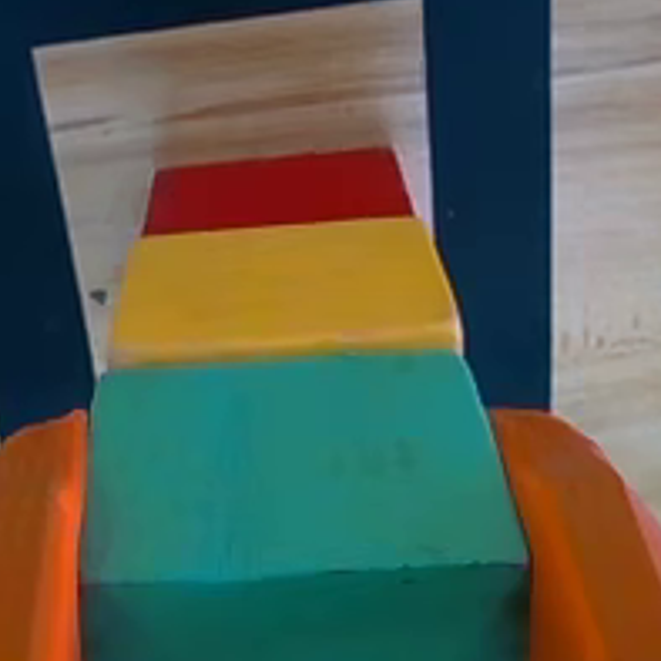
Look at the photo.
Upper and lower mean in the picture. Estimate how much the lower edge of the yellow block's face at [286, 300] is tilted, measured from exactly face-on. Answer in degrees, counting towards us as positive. 65
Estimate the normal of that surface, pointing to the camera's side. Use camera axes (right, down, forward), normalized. [-0.06, -0.89, -0.44]
